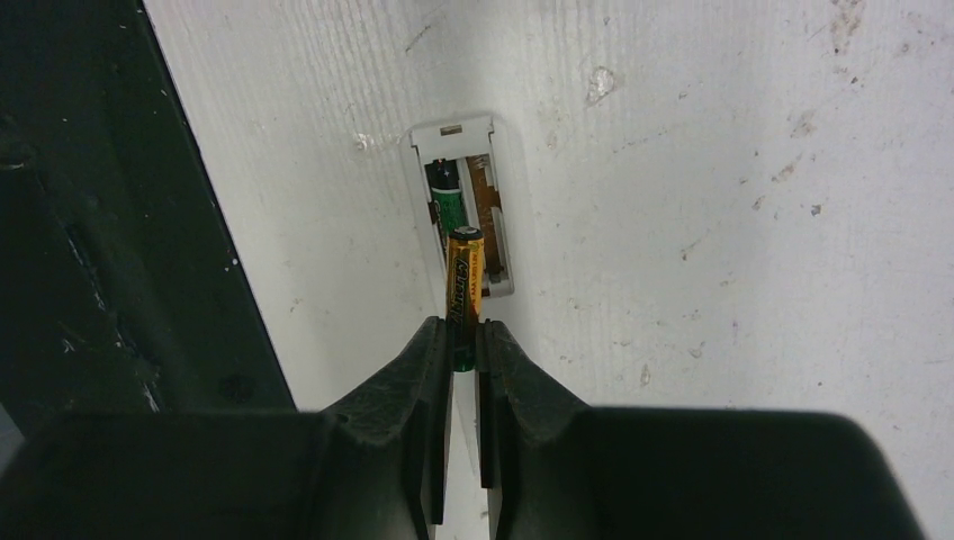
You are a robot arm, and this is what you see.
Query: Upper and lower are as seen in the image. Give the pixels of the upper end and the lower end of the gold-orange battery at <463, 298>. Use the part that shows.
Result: <466, 226> and <461, 371>
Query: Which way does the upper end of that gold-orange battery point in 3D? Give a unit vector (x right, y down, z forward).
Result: (0.04, -0.95, -0.31)
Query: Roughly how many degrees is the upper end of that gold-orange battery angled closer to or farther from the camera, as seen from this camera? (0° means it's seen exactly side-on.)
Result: 22° closer to the camera
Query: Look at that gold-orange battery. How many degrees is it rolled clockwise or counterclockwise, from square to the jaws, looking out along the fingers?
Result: 2° clockwise
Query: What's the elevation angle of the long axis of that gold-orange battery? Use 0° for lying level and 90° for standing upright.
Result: 4°
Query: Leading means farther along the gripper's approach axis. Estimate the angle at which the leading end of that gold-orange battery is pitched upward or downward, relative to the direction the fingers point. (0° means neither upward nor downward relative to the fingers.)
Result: 58° upward
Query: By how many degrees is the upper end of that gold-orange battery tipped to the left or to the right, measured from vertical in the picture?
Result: 2° to the right
